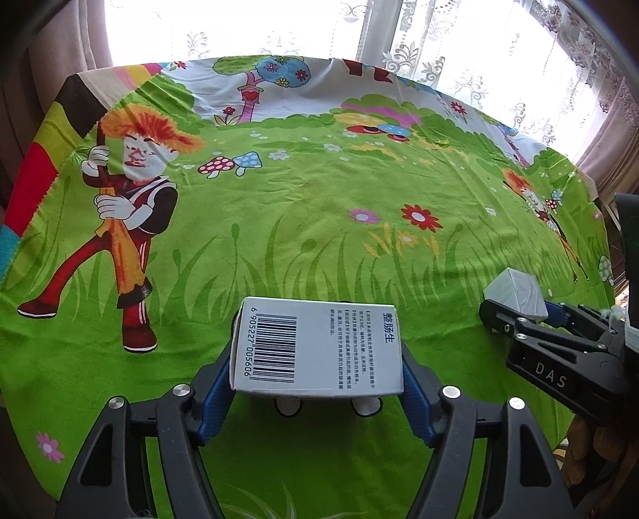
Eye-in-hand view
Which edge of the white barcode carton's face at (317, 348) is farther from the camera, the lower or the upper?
upper

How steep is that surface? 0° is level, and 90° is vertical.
1 deg

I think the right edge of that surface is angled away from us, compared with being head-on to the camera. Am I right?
yes

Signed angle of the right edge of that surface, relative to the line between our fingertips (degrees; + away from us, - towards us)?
7

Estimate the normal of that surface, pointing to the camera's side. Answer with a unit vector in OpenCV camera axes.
(0.14, -0.56, -0.81)

